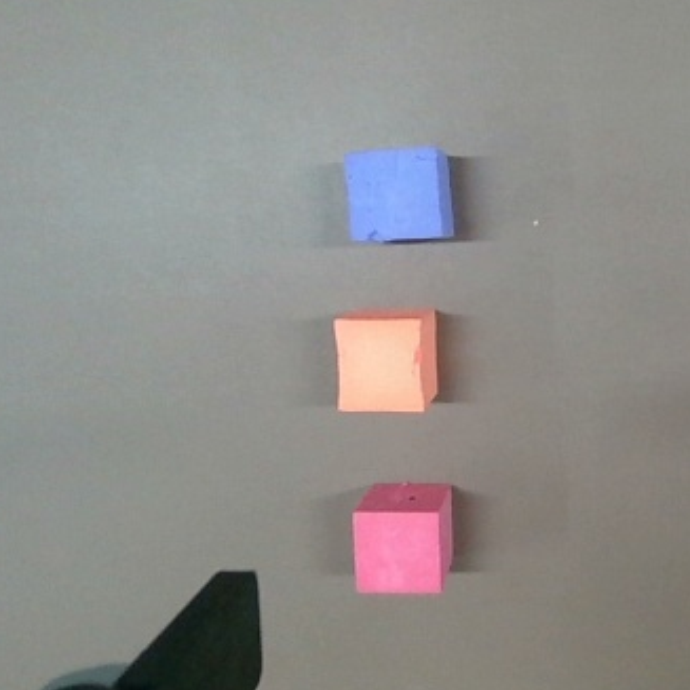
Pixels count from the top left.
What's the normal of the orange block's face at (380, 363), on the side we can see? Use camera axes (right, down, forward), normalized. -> x=-0.24, y=0.14, z=-0.96
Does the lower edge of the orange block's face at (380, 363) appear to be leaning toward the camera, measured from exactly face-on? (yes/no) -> No
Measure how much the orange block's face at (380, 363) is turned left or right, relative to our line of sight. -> 12° left
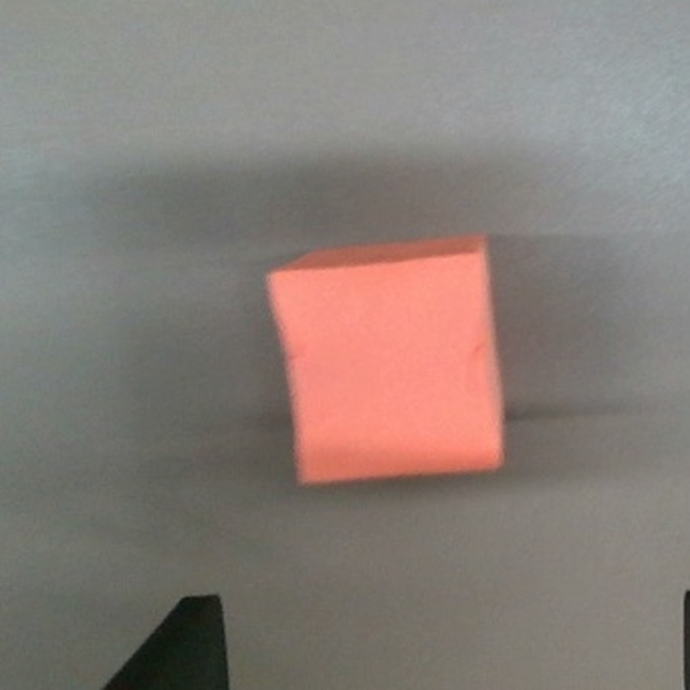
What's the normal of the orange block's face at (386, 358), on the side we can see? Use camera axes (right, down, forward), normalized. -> x=-0.25, y=0.25, z=-0.94
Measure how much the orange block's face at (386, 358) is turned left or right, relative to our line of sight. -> 12° left
